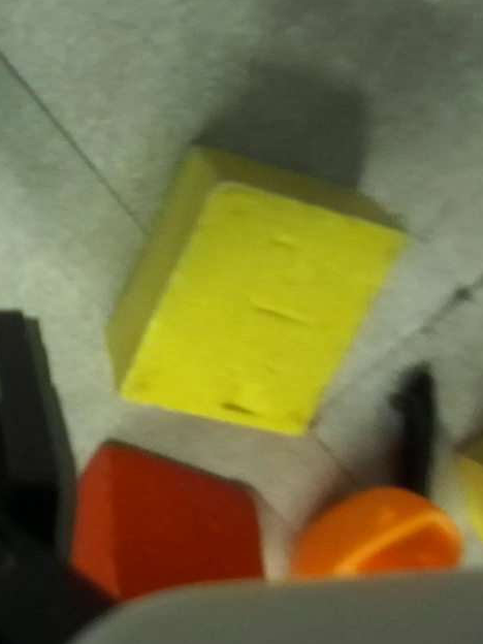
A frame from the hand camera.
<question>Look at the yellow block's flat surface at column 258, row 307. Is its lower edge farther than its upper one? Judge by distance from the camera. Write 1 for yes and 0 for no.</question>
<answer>1</answer>
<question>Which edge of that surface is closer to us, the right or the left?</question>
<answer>The left edge.</answer>
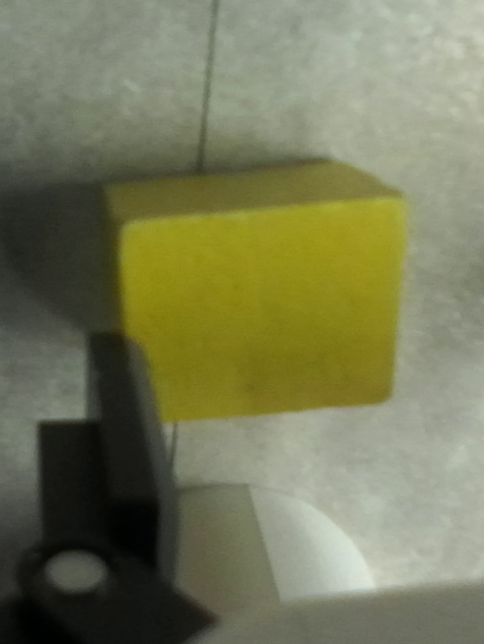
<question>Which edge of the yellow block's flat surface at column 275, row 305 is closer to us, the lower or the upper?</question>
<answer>The upper edge.</answer>
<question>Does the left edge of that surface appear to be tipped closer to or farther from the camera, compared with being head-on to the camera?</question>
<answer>Closer to the camera.</answer>
